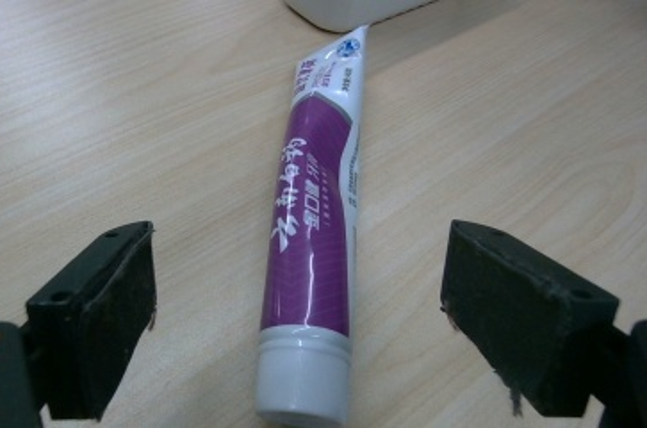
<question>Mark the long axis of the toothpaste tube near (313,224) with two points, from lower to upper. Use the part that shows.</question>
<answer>(295,425) and (331,25)</answer>
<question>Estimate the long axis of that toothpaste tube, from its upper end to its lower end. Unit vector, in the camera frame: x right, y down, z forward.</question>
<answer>[-0.06, 0.80, -0.59]</answer>
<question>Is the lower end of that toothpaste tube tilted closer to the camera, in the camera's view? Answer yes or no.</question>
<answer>Yes.</answer>
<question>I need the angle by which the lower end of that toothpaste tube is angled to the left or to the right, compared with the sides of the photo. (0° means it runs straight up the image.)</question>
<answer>5 degrees to the left.</answer>
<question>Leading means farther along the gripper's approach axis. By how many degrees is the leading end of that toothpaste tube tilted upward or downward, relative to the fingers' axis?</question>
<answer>37 degrees upward.</answer>
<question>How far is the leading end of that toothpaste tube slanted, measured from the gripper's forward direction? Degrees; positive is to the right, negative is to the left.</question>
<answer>10</answer>
